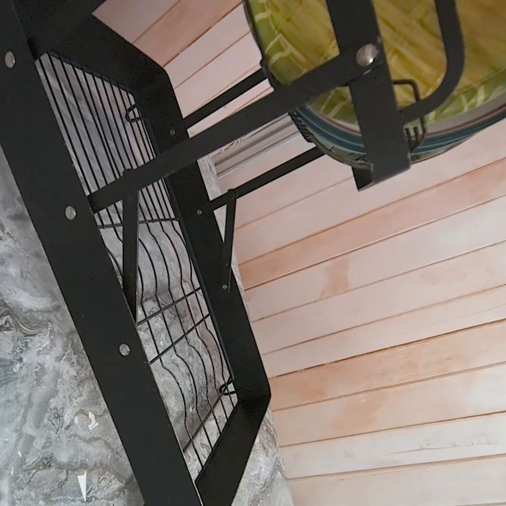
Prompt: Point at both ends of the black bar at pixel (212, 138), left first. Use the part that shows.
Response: (89, 203) and (363, 58)

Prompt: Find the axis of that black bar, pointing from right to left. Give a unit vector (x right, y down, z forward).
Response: (-0.93, 0.29, 0.23)

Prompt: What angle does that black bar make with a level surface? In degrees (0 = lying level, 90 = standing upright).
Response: 88°

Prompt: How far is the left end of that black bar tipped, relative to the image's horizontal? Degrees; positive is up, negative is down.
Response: -28

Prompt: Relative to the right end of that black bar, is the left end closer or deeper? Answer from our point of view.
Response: deeper

